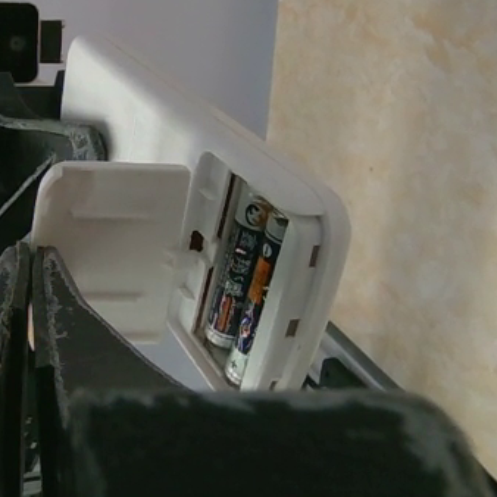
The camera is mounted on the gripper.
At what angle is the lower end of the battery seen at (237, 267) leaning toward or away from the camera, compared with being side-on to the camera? 26 degrees away
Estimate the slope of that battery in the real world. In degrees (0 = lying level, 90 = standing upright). 10 degrees
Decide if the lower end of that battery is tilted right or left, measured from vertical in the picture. Left
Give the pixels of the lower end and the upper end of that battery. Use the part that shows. (214, 345) and (260, 189)
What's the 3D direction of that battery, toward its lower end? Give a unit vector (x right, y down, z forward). x=-0.26, y=0.87, z=0.41
